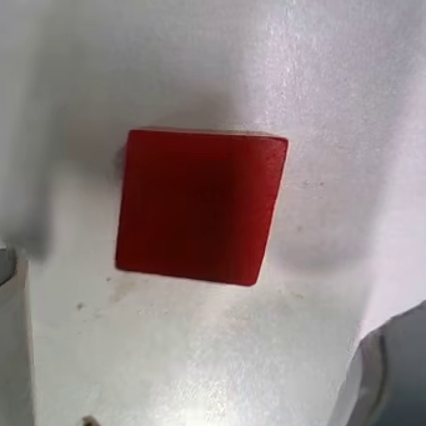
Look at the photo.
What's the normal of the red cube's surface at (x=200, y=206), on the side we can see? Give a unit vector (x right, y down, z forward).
[0.06, 0.11, -0.99]
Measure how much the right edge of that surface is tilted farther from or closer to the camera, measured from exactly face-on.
2° farther from the camera
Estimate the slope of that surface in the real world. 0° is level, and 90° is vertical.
4°
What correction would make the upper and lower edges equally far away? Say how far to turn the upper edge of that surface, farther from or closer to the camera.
turn it 5° farther from the camera
